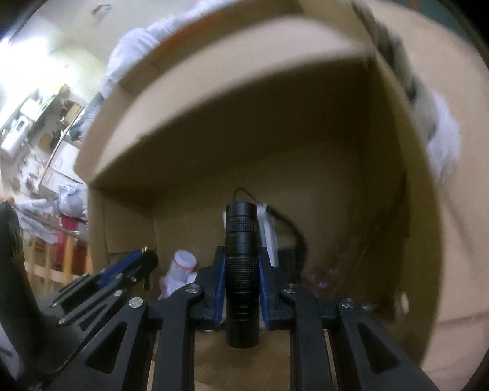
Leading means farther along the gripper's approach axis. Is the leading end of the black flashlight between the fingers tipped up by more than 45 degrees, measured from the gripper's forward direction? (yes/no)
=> yes
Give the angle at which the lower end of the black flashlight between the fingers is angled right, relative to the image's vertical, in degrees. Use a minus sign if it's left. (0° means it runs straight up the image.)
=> 1
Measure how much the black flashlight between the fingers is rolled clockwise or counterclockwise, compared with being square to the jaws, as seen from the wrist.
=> 2 degrees counterclockwise
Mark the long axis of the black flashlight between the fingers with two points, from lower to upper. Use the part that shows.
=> (244, 348) and (240, 198)
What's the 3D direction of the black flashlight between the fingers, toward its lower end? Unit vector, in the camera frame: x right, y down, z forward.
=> (0.03, 0.94, -0.33)
